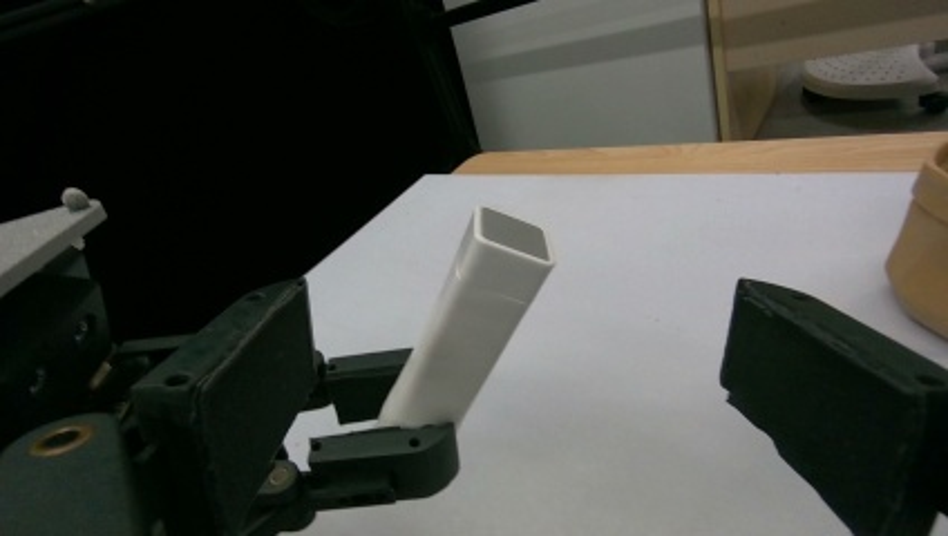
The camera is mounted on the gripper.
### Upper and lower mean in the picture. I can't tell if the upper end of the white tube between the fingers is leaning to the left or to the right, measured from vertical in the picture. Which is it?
To the right.

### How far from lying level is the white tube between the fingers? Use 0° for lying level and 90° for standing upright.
46°.

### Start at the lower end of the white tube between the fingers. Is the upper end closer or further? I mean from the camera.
Closer.

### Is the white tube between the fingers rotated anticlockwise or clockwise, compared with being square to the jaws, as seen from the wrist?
Clockwise.

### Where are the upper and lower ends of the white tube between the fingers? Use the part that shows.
<524, 219> and <407, 440>

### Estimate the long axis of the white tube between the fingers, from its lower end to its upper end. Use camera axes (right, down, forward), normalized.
(0.40, -0.80, -0.46)

